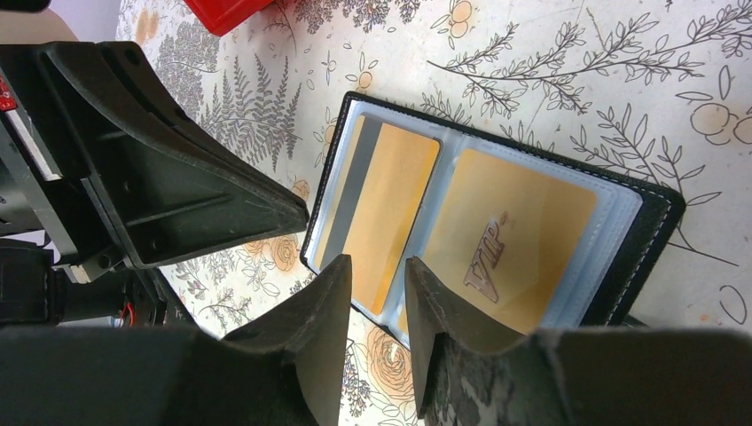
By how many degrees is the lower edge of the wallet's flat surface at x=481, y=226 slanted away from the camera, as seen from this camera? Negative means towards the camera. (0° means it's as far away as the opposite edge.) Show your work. Normal (right, down, forward): [-0.65, -0.05, -0.76]
Result: -2
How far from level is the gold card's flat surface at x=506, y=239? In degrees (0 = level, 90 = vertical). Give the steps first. Normal (right, down, forward): [-0.66, -0.06, -0.75]
Up: [-0.66, -0.05, -0.75]
Result: 1°
